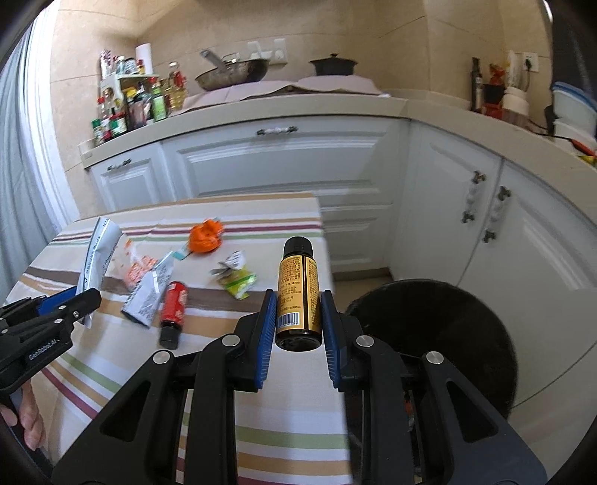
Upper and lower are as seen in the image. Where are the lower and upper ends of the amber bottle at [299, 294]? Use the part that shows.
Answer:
[299, 352] and [298, 236]
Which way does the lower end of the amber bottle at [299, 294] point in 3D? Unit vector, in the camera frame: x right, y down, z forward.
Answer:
(0.01, 0.67, -0.74)
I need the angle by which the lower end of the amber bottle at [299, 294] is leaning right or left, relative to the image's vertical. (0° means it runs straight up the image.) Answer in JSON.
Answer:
{"direction": "right", "degrees": 1}
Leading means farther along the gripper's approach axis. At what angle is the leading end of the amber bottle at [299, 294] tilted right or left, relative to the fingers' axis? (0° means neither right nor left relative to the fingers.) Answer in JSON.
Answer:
{"direction": "left", "degrees": 1}
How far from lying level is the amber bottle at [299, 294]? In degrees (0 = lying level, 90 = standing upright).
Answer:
6°
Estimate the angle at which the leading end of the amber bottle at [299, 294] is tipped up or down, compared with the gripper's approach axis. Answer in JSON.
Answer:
{"direction": "up", "degrees": 27}
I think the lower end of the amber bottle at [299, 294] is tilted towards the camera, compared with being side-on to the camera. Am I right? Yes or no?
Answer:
yes
